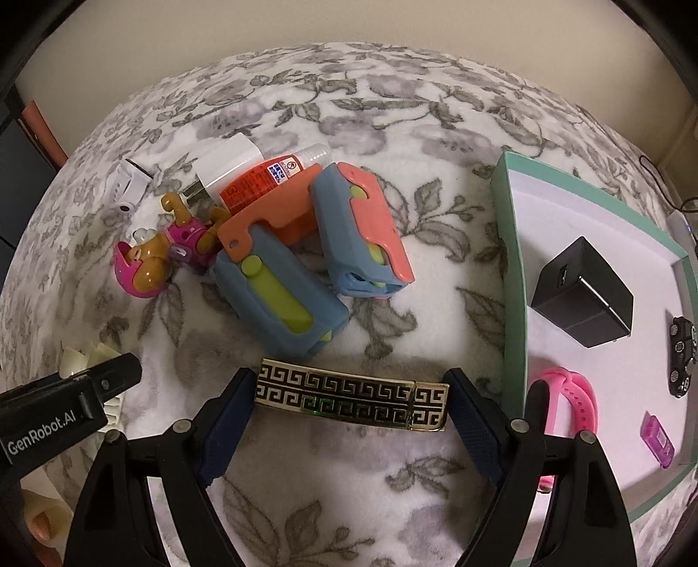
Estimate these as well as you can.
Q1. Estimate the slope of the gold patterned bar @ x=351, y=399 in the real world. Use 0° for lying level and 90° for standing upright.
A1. 1°.

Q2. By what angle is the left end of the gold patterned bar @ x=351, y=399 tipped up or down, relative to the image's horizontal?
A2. Up by 9°.

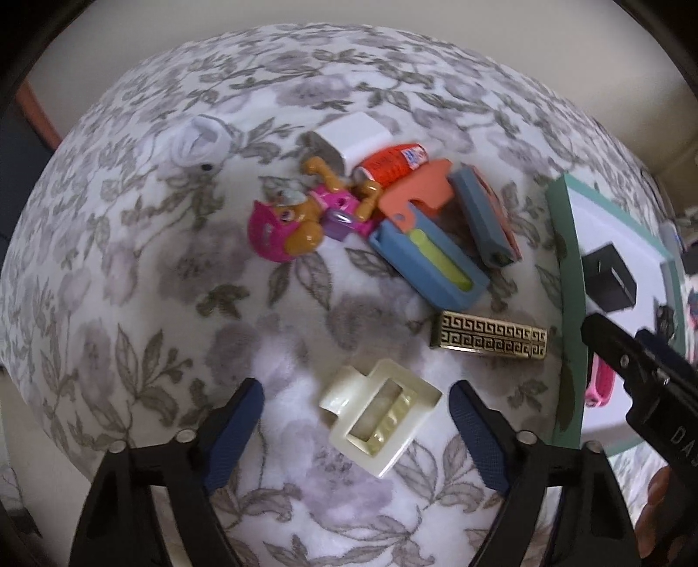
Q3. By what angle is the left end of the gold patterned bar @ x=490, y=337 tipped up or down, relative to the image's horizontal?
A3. Up by 9°.

